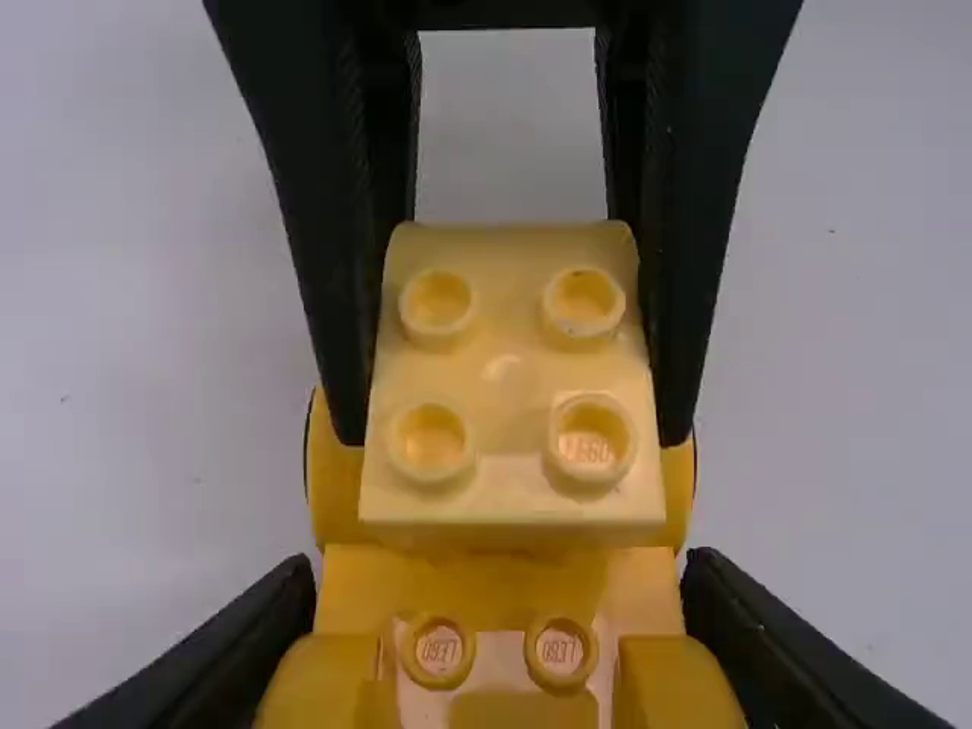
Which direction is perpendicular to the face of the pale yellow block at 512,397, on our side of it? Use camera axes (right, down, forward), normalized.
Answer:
(-0.05, -0.39, -0.92)
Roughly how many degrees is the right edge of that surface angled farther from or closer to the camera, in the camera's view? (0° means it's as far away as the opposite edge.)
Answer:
0 degrees
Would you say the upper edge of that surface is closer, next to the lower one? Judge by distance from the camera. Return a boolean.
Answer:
false
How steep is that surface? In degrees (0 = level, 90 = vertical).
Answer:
11 degrees
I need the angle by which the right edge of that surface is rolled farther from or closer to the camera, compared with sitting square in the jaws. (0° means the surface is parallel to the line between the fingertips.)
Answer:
closer by 1 degree
